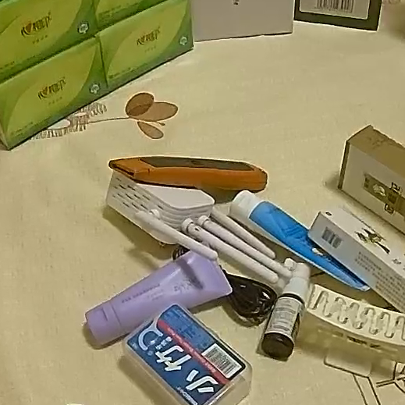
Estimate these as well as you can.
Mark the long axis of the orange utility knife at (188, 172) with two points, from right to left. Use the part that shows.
(267, 180) and (109, 166)
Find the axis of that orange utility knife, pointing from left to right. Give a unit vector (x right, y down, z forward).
(0.89, 0.06, 0.45)
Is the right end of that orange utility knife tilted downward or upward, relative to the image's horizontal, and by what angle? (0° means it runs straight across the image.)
5 deg downward
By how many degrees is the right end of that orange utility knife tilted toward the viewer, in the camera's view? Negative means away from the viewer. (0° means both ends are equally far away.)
-26
